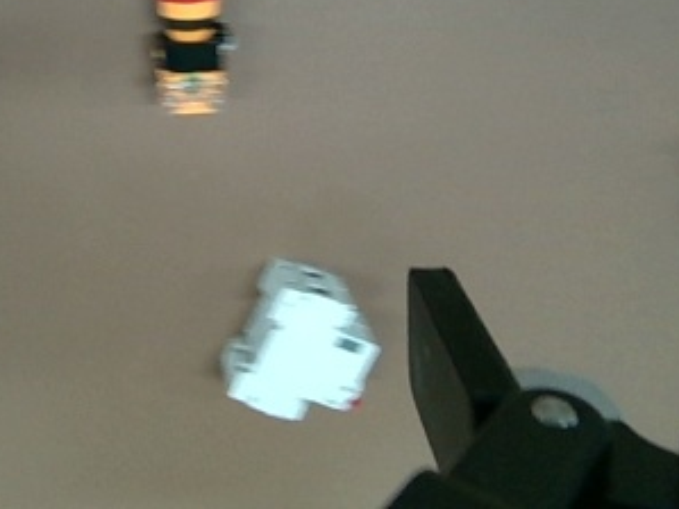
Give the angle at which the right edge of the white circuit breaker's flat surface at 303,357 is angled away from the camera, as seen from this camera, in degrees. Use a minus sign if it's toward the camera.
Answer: 14
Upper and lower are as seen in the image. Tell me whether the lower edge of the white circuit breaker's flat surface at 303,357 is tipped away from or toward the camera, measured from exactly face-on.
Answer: Away from the camera
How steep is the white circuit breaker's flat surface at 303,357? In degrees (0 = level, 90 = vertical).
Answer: 1°
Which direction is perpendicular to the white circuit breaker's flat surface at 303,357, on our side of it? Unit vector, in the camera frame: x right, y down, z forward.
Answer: [0.24, 0.46, -0.86]
